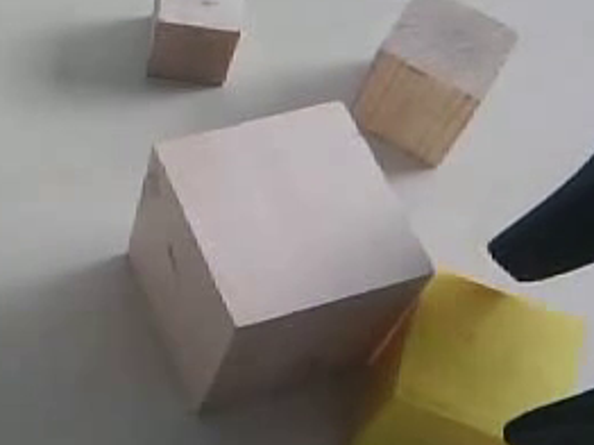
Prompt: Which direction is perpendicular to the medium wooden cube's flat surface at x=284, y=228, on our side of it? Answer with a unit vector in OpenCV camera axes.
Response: (0.27, -0.53, -0.81)

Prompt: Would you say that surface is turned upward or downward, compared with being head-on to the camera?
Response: up

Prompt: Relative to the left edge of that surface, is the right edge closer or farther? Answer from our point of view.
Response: farther

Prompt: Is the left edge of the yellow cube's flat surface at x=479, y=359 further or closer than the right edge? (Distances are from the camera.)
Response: closer

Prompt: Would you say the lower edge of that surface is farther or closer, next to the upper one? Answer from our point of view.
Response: closer

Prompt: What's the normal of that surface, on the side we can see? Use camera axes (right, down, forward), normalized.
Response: (0.25, -0.53, -0.81)

